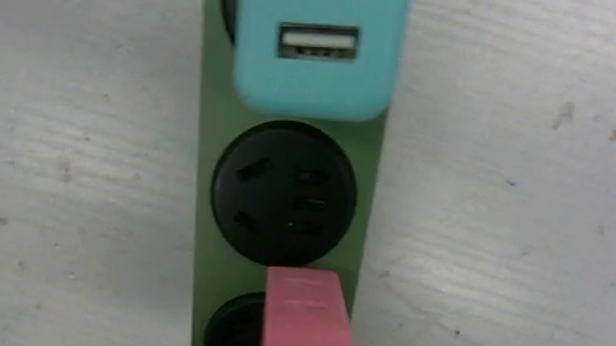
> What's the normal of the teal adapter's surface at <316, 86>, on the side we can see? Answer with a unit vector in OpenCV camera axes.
[0.02, 0.22, -0.97]
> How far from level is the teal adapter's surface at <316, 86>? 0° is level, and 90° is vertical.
3 deg
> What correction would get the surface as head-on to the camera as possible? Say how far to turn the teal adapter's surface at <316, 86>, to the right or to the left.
Turn it to the left by 2 deg
